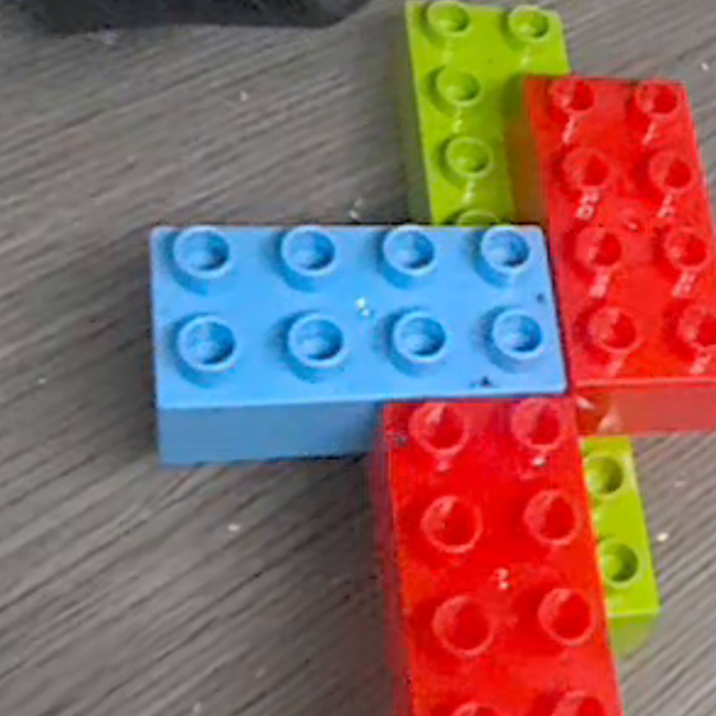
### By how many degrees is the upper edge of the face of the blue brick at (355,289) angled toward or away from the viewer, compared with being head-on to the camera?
Away from the viewer by 30 degrees

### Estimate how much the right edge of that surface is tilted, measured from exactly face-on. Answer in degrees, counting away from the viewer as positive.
6

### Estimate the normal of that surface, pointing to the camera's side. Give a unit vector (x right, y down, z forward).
(0.09, -0.47, -0.88)

